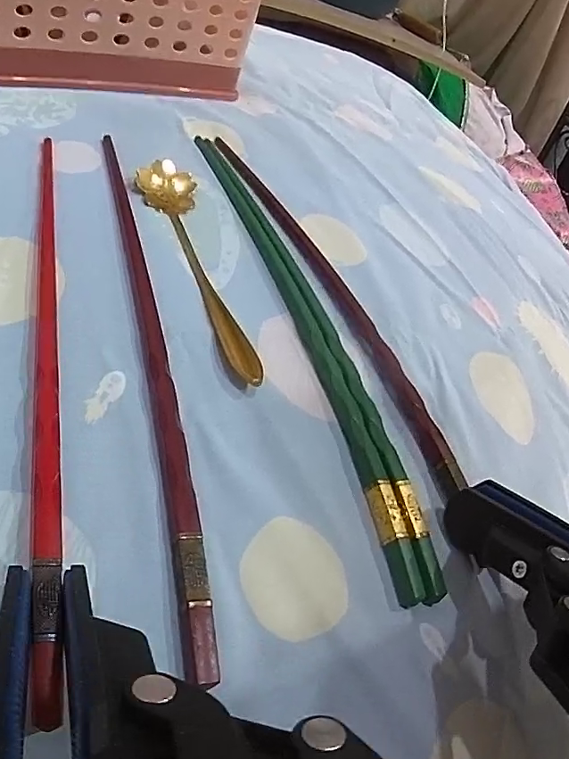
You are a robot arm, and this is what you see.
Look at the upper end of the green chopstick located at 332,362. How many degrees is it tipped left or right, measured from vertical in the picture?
26° left
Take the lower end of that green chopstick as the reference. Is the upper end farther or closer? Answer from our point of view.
farther
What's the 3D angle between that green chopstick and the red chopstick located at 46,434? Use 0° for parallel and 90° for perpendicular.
7°
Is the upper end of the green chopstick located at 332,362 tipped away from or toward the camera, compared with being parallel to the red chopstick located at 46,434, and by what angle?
5° toward
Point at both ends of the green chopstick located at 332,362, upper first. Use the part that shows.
199,136 and 424,607
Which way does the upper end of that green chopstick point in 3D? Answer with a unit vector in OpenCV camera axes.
(-0.34, -0.80, 0.49)
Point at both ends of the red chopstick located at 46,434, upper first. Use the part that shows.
46,138 and 46,730
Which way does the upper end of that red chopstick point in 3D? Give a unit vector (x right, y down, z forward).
(-0.24, -0.79, 0.56)
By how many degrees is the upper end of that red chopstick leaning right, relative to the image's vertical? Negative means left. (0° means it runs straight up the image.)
0
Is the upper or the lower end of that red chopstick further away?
upper
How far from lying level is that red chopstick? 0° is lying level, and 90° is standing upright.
1°
